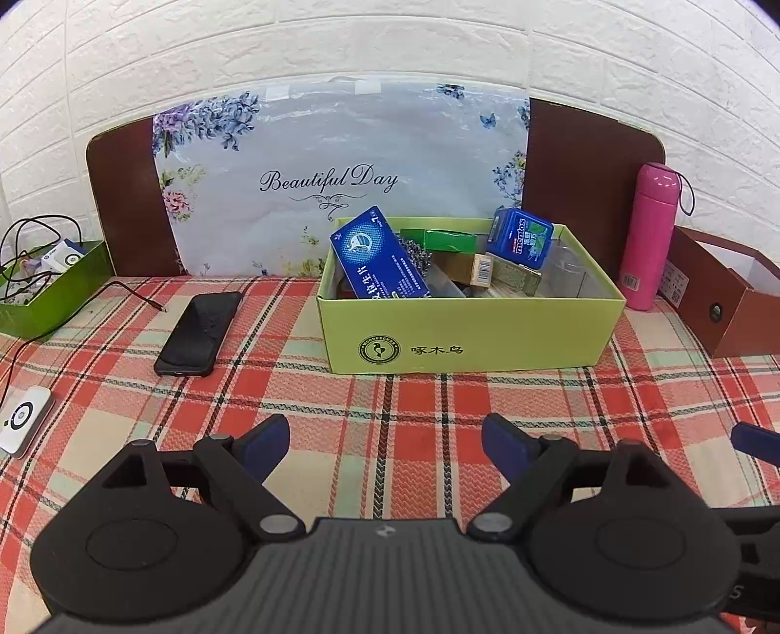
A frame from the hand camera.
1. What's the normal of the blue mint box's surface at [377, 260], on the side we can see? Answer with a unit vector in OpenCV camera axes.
[-0.34, -0.27, -0.90]
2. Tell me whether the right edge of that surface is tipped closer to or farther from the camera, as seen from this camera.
Closer to the camera.
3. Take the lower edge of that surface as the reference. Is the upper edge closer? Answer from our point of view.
No.
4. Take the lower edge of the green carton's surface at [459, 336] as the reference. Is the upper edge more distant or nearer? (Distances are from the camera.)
Nearer.
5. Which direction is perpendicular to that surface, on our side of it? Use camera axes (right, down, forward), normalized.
[0.02, 0.65, -0.76]
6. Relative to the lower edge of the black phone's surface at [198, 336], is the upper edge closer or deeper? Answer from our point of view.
Deeper.
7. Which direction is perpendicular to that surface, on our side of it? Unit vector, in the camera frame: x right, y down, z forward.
[0.01, -0.80, -0.60]
